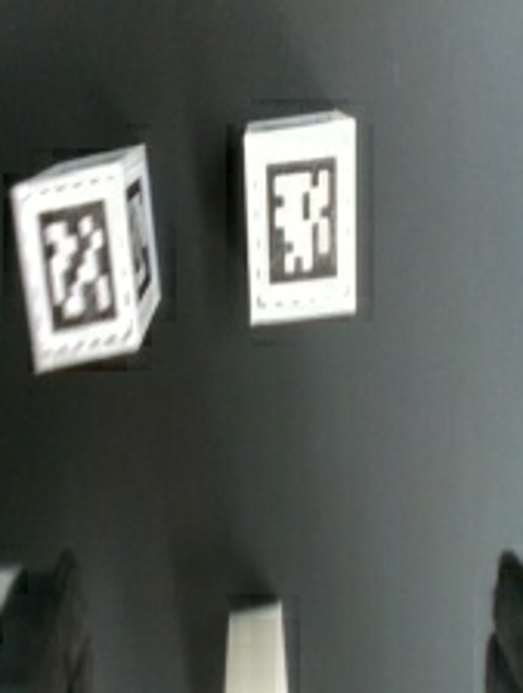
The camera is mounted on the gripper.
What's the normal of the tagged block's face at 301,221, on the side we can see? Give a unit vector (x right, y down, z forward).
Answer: (0.01, 0.27, -0.96)
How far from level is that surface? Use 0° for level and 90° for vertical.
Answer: 1°.
